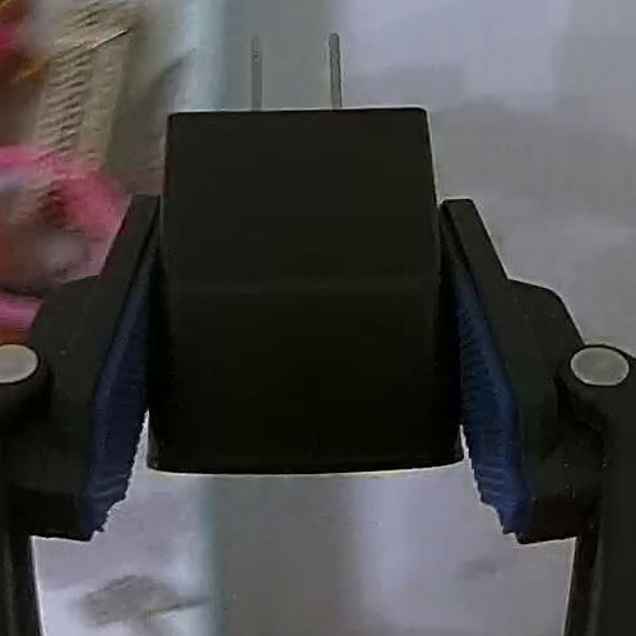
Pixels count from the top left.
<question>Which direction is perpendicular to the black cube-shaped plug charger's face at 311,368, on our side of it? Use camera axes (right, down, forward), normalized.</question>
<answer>x=0.01, y=0.16, z=-0.99</answer>
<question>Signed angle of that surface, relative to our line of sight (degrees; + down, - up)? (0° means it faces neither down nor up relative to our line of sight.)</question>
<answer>13</answer>
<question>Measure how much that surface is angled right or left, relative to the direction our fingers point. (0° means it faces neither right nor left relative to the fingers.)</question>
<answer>Left by 1°.</answer>
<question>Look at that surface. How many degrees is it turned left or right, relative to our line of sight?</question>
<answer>0°.</answer>
